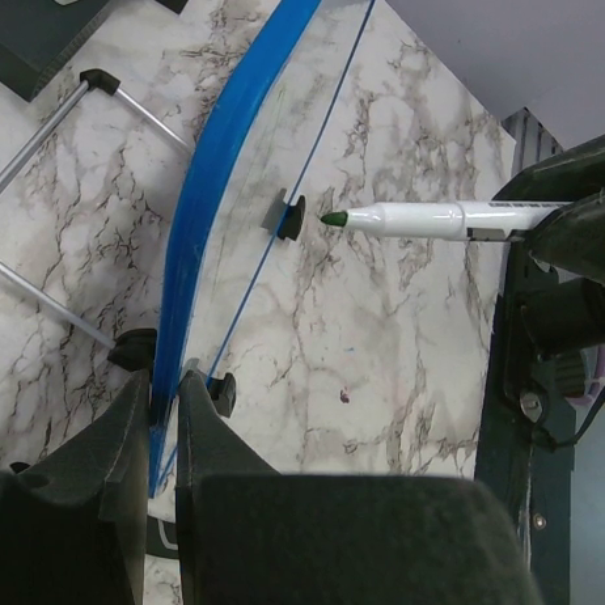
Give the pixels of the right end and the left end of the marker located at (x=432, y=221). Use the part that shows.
(x=564, y=220) and (x=321, y=221)
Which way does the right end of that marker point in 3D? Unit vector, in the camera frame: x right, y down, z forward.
x=0.92, y=-0.03, z=0.40
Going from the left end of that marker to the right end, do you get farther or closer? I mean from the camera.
farther
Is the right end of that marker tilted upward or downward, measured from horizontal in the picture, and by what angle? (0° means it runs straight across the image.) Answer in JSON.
{"direction": "none", "degrees": 0}
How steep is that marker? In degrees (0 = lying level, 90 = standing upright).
19°
